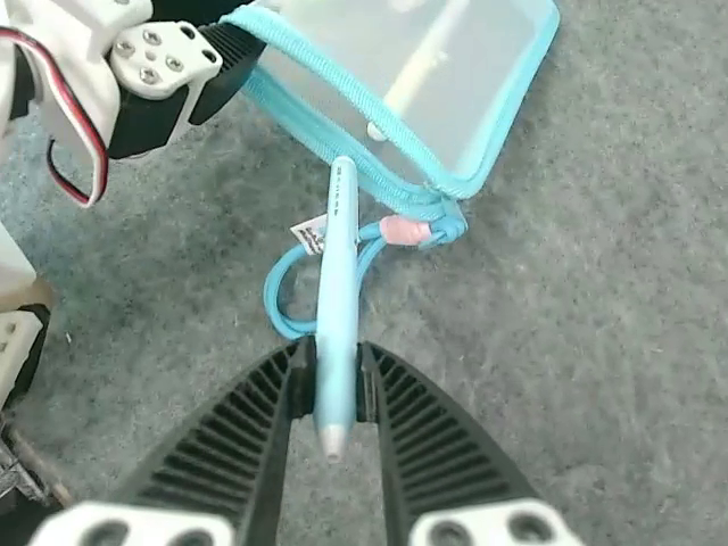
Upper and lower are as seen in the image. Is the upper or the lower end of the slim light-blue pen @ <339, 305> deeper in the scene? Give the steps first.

Ends: lower <331, 461>; upper <346, 156>
Axis, upper to lower (right, down, forward): (0.00, 0.68, -0.73)
Result: Upper

